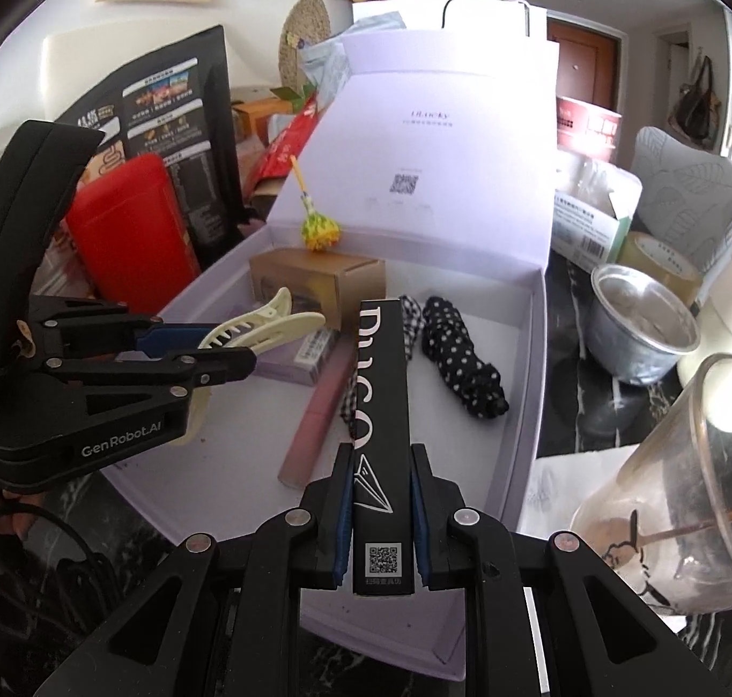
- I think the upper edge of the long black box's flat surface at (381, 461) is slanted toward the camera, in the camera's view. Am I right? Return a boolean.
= false
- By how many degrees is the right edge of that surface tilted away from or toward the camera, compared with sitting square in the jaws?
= toward by 2 degrees
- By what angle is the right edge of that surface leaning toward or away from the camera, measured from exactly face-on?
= toward by 2 degrees
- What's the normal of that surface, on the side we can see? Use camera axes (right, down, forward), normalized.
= [-0.07, -0.65, -0.76]
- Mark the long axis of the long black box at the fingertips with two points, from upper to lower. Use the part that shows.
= (381, 299) and (382, 595)
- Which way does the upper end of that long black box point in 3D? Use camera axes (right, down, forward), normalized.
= [0.03, -0.76, 0.65]
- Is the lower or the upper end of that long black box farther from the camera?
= upper
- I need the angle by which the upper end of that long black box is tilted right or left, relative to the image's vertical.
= 0 degrees
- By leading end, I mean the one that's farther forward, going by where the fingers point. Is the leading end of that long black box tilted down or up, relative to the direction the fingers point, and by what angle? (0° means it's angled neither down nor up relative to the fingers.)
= up by 38 degrees
